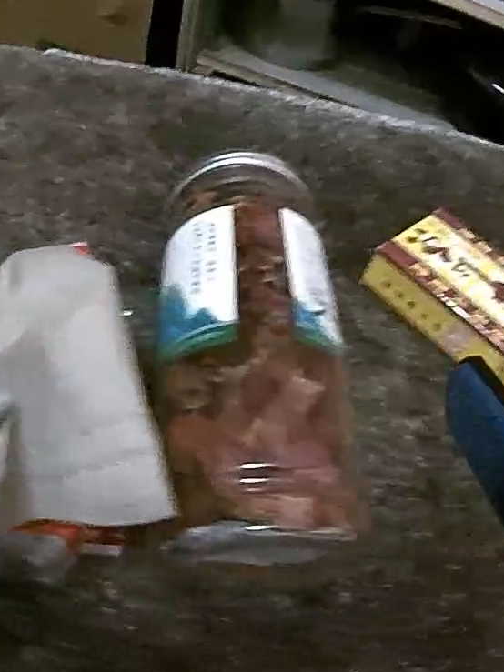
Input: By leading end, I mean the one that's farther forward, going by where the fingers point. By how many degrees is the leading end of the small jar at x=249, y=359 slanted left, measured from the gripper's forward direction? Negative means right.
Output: 2
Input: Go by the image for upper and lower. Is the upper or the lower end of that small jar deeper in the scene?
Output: The upper end
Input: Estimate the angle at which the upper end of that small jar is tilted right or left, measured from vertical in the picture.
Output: 5° left
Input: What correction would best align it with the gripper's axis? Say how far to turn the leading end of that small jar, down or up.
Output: Turn it 27° down
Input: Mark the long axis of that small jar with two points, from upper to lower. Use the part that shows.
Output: x=231, y=152 and x=265, y=564
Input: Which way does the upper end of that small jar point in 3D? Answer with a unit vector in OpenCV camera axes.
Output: [-0.08, -0.83, 0.55]
